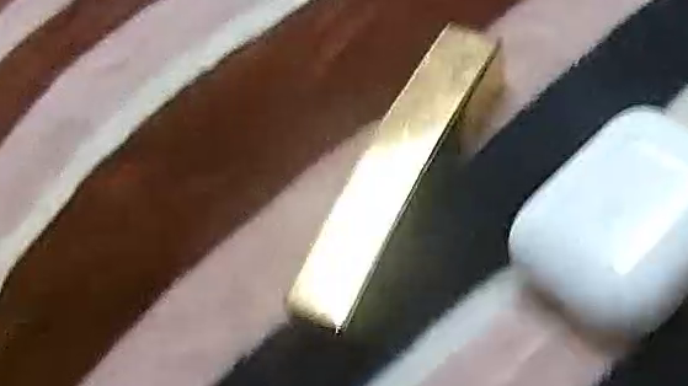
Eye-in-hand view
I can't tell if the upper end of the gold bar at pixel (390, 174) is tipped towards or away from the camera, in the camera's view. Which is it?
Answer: away from the camera
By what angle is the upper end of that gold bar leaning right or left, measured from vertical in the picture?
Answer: 32° right
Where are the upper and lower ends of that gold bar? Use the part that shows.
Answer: (486, 35) and (304, 320)
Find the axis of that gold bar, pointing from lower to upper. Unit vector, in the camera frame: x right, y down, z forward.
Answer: [0.52, -0.78, 0.35]
